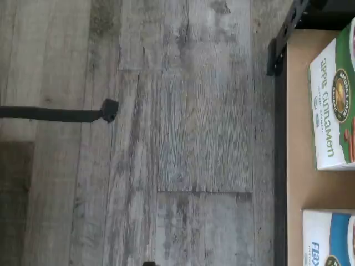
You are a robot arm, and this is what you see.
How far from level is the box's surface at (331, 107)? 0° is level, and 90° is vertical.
88 degrees.
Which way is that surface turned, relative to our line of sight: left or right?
Left.
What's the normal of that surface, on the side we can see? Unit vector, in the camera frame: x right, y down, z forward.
x=-1.00, y=0.01, z=0.04
